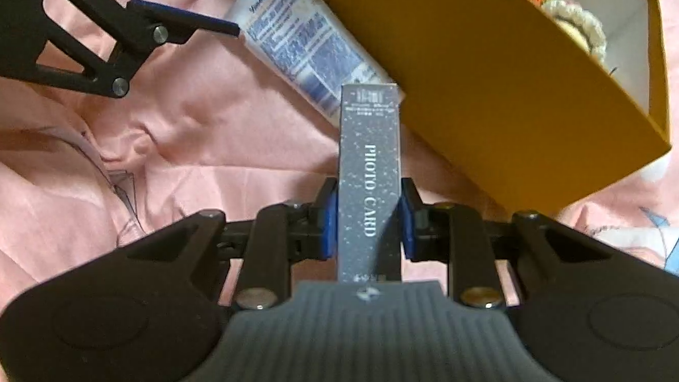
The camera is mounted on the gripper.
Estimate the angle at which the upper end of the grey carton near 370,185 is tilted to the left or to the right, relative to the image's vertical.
1° right
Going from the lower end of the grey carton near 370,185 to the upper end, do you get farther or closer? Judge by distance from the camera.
farther
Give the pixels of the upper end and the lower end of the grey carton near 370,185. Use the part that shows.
372,83 and 368,285
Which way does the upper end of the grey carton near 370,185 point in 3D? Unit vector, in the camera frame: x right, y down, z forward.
(0.06, -0.91, 0.41)
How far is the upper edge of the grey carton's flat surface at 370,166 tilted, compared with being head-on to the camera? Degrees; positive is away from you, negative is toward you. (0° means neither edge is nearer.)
28
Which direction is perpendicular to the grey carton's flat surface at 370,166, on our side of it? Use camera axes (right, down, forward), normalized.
(-0.05, -0.42, -0.91)
